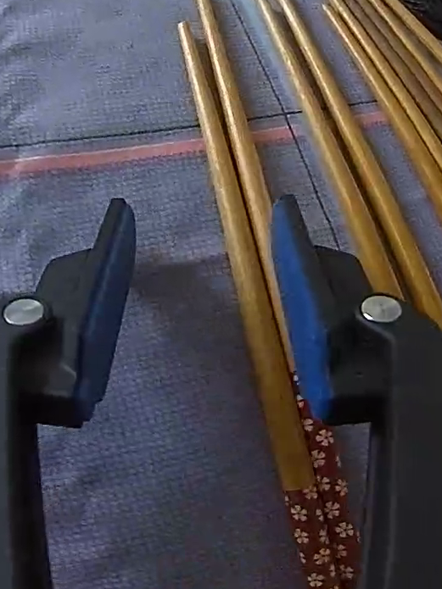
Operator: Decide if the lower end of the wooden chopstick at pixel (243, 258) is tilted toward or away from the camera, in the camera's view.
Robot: toward the camera
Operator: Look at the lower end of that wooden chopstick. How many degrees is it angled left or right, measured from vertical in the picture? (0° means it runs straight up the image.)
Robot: 14° right
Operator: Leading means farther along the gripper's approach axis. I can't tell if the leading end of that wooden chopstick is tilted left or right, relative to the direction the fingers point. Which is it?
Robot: left
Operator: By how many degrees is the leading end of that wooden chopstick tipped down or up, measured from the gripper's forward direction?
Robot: 37° up
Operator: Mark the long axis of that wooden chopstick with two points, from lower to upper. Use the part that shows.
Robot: (300, 491) and (185, 21)
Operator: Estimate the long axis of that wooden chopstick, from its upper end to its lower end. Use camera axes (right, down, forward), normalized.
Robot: [0.21, 0.95, -0.22]
